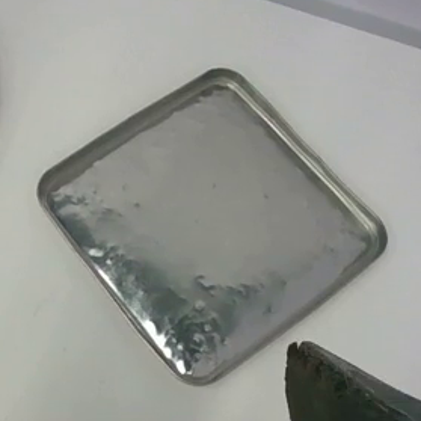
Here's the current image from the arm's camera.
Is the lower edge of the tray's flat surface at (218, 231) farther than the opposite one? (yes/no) no
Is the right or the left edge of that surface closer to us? left
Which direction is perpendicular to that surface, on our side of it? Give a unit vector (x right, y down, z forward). [0.18, -0.45, -0.87]
